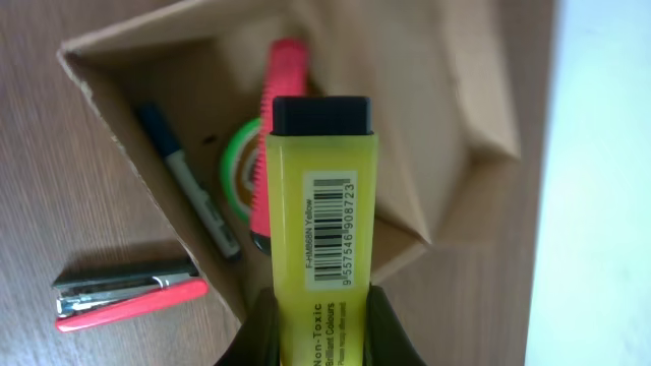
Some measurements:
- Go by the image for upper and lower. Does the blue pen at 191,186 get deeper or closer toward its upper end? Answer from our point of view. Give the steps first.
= Ends: upper 141,105; lower 237,259
Axis, lower to upper (right, down, forward): (-0.38, -0.85, -0.36)
Result: closer
